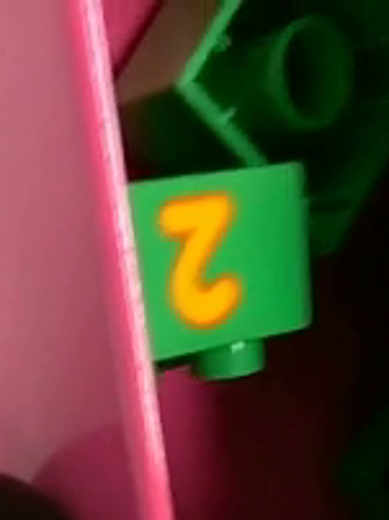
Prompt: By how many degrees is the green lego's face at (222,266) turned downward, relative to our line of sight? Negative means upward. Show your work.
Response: Normal (right, down, forward): x=0.63, y=0.00, z=-0.78
Result: 0

